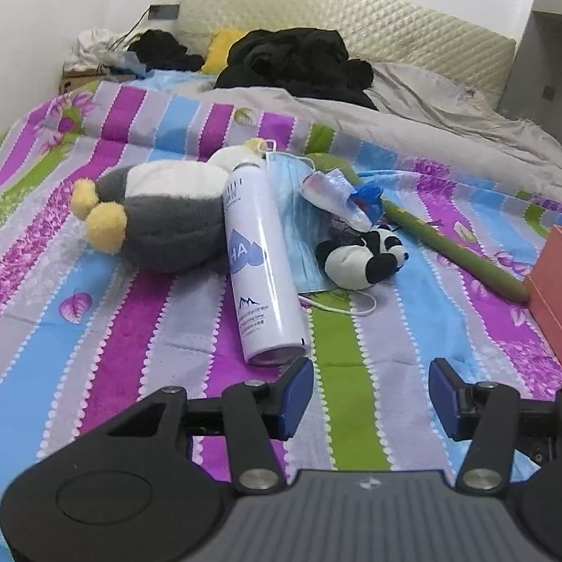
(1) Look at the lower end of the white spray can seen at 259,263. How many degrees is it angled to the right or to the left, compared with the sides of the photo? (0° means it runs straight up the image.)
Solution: 11 deg to the right
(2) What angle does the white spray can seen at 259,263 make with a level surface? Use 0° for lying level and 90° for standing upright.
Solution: 21 deg
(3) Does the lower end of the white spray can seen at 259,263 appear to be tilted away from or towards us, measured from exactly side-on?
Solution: Towards us
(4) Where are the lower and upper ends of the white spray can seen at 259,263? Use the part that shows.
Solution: 281,364 and 243,160
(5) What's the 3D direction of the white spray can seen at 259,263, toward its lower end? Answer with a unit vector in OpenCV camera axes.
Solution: x=0.19, y=0.87, z=-0.46
